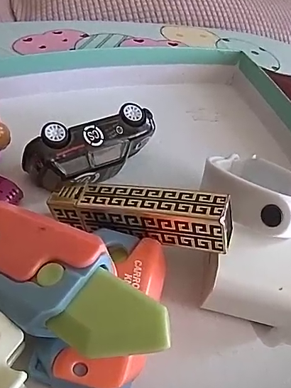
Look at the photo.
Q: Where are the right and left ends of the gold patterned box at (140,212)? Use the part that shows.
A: (232,227) and (47,201)
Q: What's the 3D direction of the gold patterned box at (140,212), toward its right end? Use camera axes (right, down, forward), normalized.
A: x=0.94, y=0.10, z=-0.33
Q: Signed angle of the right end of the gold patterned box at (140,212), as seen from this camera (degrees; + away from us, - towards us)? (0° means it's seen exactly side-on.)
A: -21
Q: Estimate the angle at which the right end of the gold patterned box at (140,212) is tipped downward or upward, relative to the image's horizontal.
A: downward by 8°
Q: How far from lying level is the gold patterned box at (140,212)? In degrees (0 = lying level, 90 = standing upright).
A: 19°
